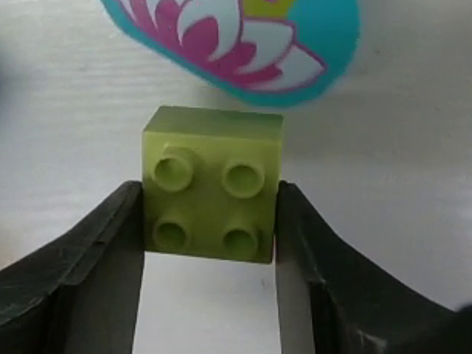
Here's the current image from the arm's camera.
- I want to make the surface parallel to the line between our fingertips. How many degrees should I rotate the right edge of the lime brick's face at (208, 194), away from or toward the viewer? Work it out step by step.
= Normal (right, down, forward): x=-0.07, y=0.37, z=-0.93
Line between the fingertips: x=1.00, y=0.00, z=0.00
Result: Turn it 4° away from the viewer.
